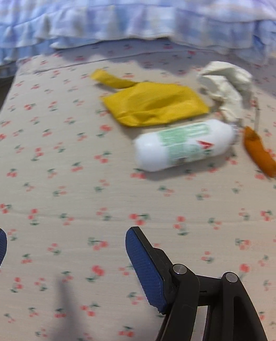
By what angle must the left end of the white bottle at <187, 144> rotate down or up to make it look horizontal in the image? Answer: turn it 14° up
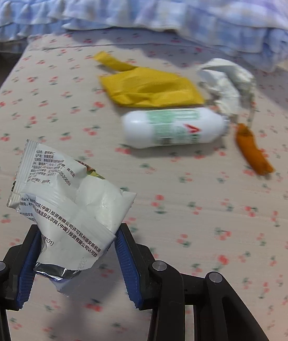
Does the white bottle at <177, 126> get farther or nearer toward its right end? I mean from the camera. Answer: farther
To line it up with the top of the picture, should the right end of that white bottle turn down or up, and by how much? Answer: turn it 5° down
